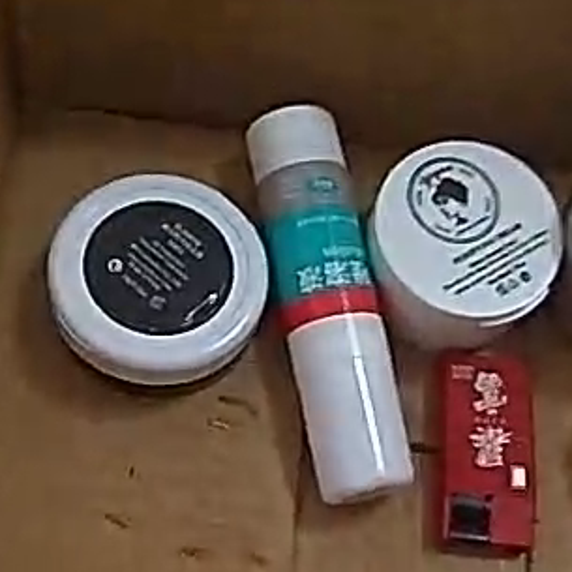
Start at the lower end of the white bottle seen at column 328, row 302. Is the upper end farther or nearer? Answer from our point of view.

farther

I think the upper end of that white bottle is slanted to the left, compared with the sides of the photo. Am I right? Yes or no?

yes

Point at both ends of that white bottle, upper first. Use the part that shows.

column 286, row 106 and column 369, row 498

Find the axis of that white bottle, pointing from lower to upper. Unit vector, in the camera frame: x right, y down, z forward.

[-0.19, -0.94, 0.29]

